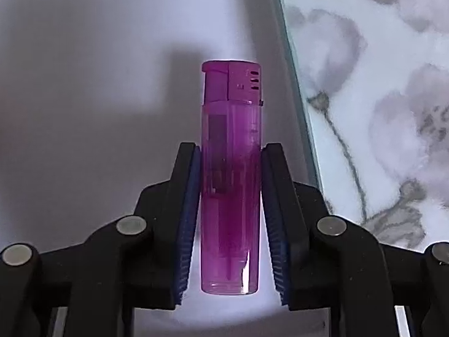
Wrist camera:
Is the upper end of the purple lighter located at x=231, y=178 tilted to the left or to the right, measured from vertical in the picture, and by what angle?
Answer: 0°
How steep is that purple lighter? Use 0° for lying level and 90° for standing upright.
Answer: 8°
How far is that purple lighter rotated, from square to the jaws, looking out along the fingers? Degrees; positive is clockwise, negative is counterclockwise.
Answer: 0
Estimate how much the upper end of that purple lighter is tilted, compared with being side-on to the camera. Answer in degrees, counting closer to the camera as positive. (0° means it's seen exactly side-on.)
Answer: 9
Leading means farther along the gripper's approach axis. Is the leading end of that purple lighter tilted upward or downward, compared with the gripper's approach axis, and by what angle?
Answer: 65° up
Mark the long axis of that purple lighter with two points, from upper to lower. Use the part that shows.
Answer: x=232, y=60 and x=230, y=294
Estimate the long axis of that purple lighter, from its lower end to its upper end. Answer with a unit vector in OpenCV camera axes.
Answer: x=0.01, y=-0.99, z=-0.12
